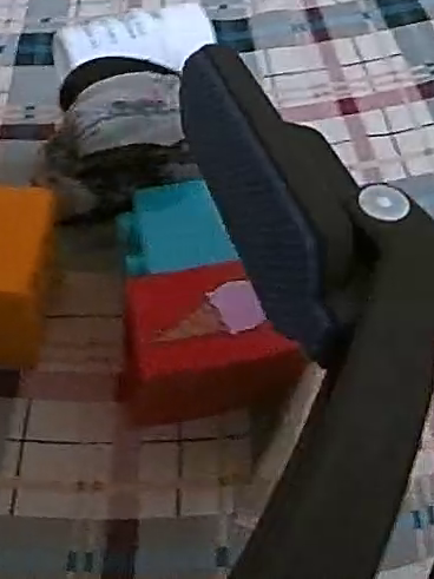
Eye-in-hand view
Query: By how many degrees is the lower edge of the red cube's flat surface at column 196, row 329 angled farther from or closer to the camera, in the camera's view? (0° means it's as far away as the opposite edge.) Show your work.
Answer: Normal (right, down, forward): (0.09, -0.55, -0.83)
Result: Closer by 30 degrees.
